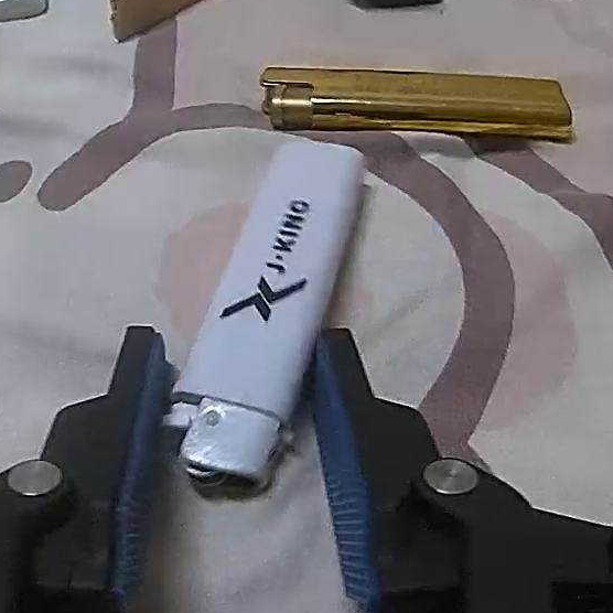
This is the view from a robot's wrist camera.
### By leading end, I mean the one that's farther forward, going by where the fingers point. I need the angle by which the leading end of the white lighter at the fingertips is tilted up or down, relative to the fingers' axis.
33° up

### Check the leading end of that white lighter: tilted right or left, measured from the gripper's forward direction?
right

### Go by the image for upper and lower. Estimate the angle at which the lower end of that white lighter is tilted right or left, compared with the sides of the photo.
18° left

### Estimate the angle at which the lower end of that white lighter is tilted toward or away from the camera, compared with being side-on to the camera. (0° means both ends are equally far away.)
33° toward

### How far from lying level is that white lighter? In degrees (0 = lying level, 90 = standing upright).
1°

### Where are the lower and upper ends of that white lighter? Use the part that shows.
(208, 483) and (323, 139)

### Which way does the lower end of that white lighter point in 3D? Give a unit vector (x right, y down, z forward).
x=-0.24, y=0.82, z=-0.53

